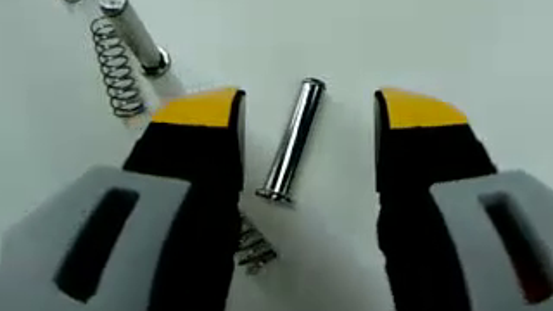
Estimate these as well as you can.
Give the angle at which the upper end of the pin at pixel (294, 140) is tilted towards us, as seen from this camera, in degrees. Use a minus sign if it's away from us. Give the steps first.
Ends: upper (315, 78); lower (272, 201)
Axis, lower to upper (right, down, forward): x=0.33, y=-0.92, z=0.22
Result: -17
